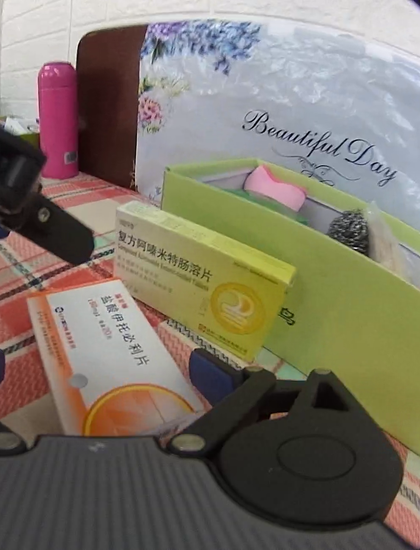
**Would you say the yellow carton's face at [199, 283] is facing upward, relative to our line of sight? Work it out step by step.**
Normal (right, down, forward): [-0.42, 0.39, -0.82]
Result: No

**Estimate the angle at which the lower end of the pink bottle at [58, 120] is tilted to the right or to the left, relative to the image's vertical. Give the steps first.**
Ends: lower [62, 179]; upper [55, 61]
Result: 4 degrees to the right

